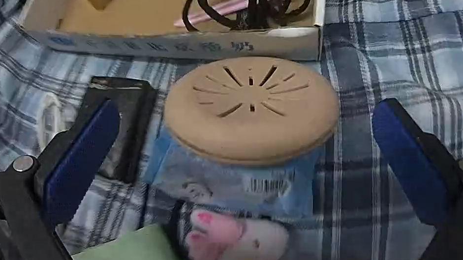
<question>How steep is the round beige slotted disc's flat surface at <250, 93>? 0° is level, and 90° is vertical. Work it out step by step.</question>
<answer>Normal (right, down, forward): [-0.07, -0.73, -0.68]
Up: [-0.27, -0.25, -0.93]
Result: 33 deg</answer>
